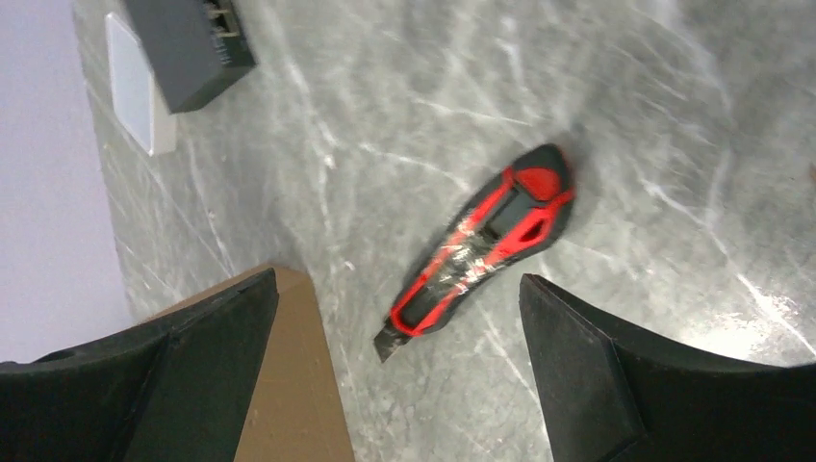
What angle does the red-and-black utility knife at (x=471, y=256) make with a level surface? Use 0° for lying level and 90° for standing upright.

1°

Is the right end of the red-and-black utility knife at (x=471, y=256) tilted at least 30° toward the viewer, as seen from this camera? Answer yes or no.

yes

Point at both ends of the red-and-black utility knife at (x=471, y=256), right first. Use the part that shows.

(x=571, y=159) and (x=373, y=351)

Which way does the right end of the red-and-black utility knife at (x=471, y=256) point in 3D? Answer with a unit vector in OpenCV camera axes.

x=0.46, y=-0.58, z=-0.67

